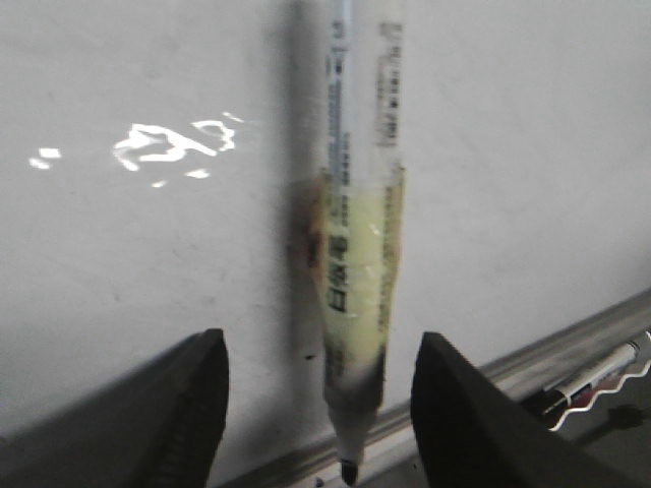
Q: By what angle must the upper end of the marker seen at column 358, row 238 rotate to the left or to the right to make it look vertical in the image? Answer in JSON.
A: {"turn": "left", "degrees": 3}
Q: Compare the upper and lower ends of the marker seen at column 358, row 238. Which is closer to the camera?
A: Upper.
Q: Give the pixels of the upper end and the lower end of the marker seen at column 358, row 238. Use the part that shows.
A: column 369, row 0 and column 347, row 484
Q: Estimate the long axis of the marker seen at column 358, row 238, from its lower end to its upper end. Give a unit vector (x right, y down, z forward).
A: x=0.03, y=-0.96, z=-0.26
